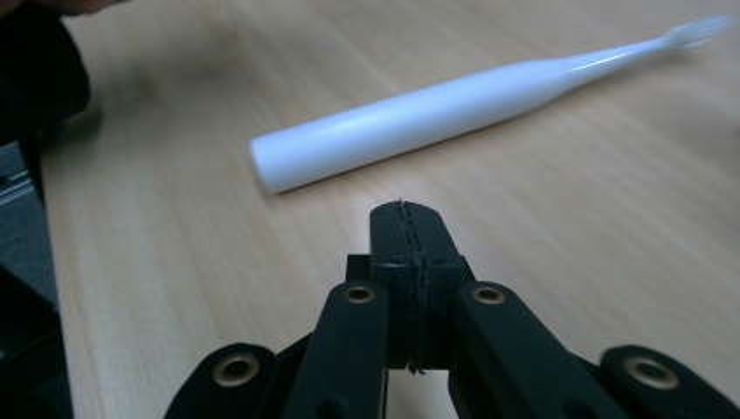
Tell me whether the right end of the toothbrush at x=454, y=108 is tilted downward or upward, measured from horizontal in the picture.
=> Up.
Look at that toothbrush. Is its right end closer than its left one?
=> Nope.
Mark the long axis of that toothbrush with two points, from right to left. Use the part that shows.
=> x=732, y=22 and x=255, y=168
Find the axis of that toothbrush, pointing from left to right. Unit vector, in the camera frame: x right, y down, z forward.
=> x=0.94, y=-0.31, z=0.11
